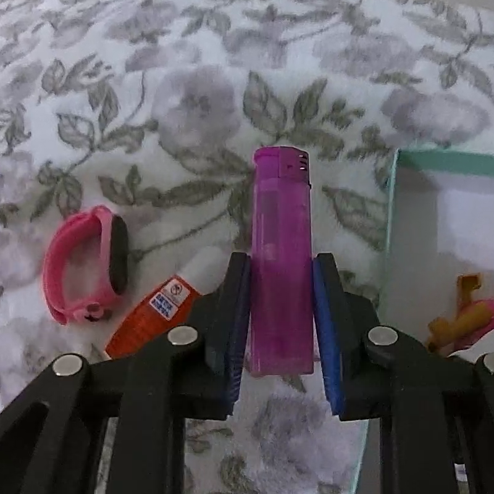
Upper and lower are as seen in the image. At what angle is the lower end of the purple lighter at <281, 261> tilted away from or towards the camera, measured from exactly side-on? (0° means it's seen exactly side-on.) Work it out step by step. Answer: Ends: lower <280, 376>; upper <282, 146>
Axis, upper to lower (right, down, forward): x=-0.04, y=0.97, z=-0.22
Result: 12 deg towards the camera
